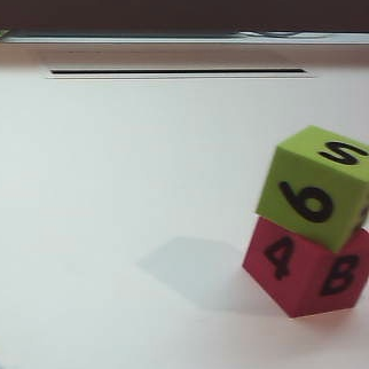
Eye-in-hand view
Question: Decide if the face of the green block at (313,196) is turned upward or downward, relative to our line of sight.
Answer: down

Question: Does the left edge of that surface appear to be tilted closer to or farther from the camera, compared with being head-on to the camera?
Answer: farther

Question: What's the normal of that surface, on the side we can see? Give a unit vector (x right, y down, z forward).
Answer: x=-0.56, y=0.30, z=-0.77

